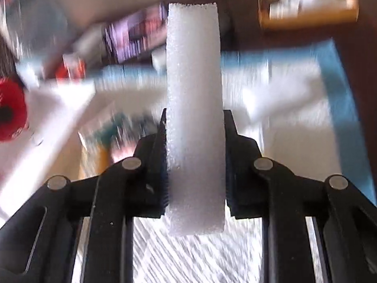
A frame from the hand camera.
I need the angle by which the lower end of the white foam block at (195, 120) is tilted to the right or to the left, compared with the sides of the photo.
2° right
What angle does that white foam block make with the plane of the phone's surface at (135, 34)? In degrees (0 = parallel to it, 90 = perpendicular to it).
21°
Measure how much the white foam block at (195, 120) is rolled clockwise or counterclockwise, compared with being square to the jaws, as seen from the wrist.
3° CCW
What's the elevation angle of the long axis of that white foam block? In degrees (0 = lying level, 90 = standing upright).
29°
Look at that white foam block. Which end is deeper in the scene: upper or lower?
upper
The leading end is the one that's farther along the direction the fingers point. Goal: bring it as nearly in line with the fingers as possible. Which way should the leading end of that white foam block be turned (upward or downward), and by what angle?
turn it 49° down
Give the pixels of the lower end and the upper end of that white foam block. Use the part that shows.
(199, 235) and (191, 3)
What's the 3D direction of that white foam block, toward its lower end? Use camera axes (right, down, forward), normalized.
(0.02, 1.00, -0.09)
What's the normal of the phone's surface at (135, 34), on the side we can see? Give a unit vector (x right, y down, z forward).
(0.06, 0.28, -0.96)
